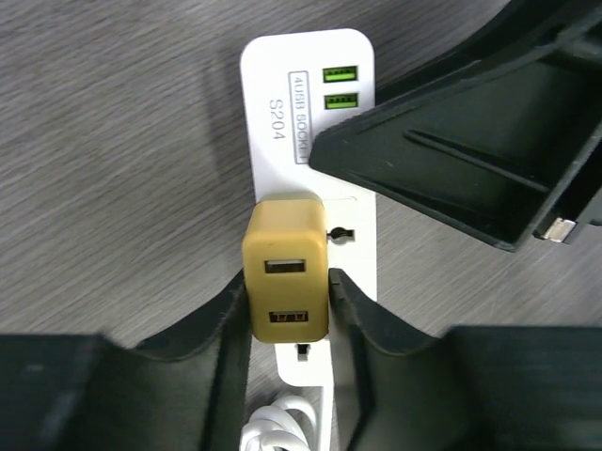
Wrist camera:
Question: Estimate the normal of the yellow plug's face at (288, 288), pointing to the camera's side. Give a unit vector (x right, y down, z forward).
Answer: x=0.03, y=0.39, z=-0.92

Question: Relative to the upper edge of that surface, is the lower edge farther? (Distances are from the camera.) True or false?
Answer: true

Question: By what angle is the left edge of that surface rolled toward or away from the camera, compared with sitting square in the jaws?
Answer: 1 degree toward the camera

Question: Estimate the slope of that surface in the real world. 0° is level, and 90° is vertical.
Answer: 22 degrees

